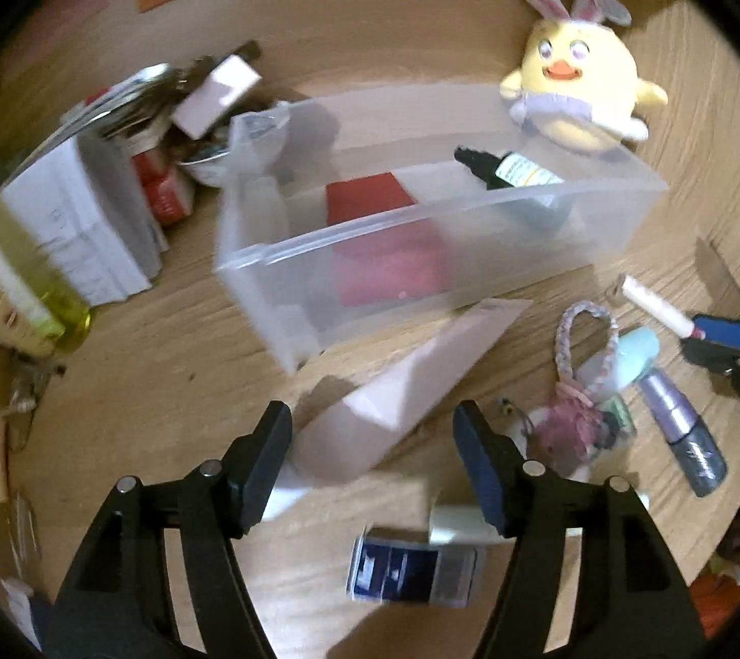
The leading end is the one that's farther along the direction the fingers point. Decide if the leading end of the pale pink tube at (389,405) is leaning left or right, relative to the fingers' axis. Right
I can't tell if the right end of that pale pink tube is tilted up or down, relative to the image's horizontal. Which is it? Up
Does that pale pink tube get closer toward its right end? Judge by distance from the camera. No
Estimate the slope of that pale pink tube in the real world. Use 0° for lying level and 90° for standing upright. 1 degree
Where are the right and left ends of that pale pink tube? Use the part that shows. (518,289) and (252,508)
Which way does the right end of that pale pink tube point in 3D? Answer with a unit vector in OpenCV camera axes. (0.77, -0.57, 0.27)
